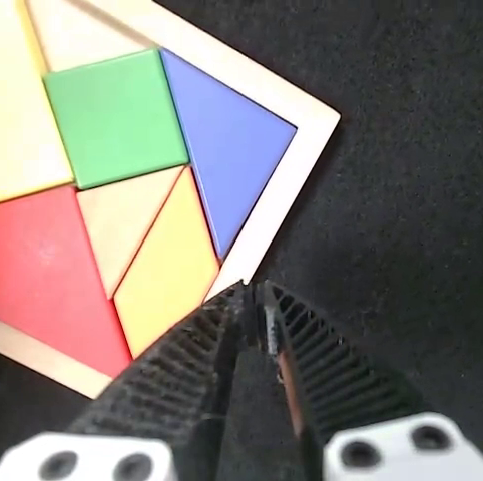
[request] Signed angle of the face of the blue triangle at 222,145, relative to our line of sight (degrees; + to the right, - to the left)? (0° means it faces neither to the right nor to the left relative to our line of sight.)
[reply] -6
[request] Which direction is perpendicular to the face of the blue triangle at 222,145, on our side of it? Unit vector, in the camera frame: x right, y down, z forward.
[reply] x=-0.07, y=0.11, z=-0.99
